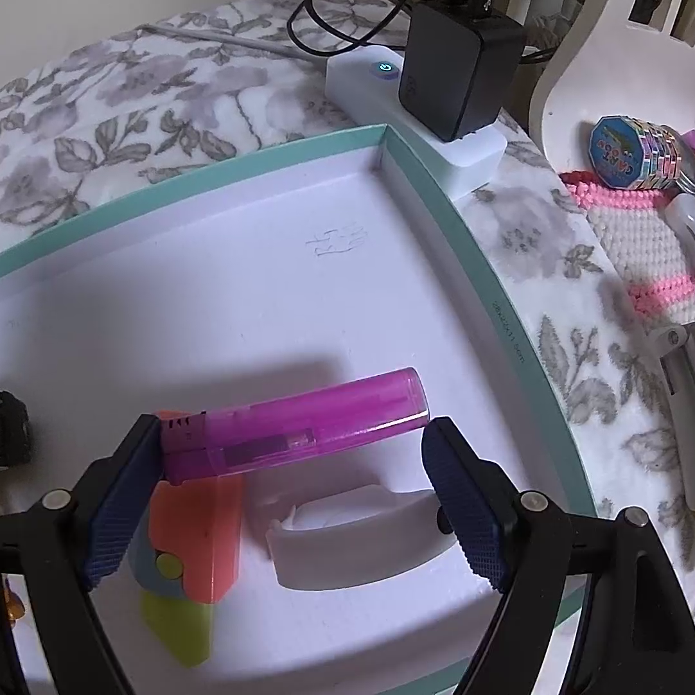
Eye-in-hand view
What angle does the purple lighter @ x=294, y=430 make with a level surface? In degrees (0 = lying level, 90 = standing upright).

2 degrees

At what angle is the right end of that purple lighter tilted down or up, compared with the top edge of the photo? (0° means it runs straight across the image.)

13 degrees up

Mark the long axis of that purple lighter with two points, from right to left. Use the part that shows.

x=425, y=395 and x=161, y=456

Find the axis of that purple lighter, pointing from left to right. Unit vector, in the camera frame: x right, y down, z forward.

(0.95, -0.22, 0.20)

